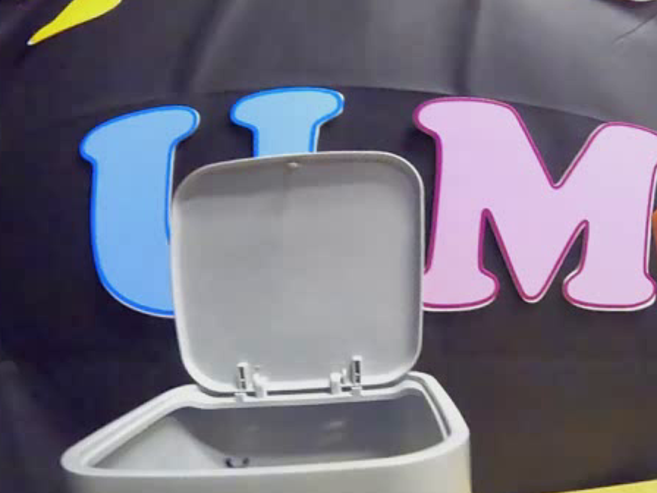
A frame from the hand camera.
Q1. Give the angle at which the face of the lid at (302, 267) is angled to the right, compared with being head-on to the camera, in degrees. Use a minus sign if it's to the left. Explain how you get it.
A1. Normal (right, down, forward): x=-0.06, y=-0.02, z=-1.00
Result: -6

